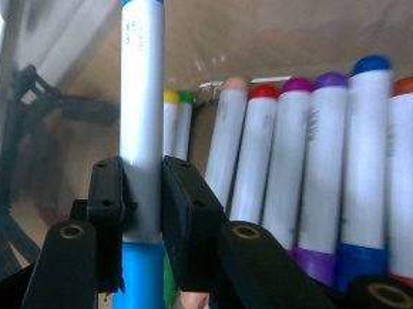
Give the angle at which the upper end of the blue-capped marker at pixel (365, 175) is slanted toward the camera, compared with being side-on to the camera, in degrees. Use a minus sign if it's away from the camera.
-7
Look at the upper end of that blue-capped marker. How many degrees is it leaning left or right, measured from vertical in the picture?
Right by 2 degrees.
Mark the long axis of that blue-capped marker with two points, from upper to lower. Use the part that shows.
(369, 56) and (360, 294)
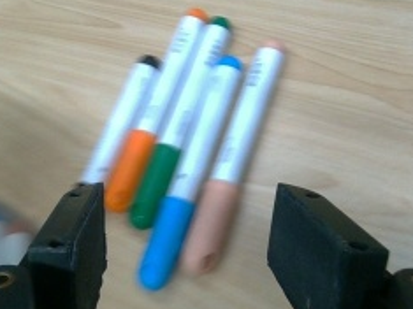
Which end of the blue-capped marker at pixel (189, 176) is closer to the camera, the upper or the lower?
Lower.
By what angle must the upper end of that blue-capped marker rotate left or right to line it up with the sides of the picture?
Turn it left by 20 degrees.
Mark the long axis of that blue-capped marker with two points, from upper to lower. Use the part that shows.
(232, 57) and (148, 289)
